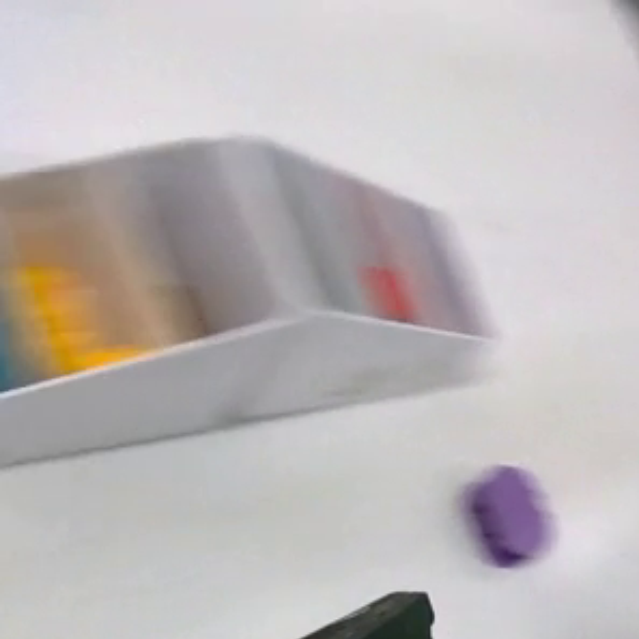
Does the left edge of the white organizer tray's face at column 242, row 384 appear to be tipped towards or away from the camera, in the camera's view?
Towards

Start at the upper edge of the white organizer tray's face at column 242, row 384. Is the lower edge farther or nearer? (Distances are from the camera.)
Farther

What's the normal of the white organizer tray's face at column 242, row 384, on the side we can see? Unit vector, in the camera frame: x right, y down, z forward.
(0.32, 0.87, -0.37)

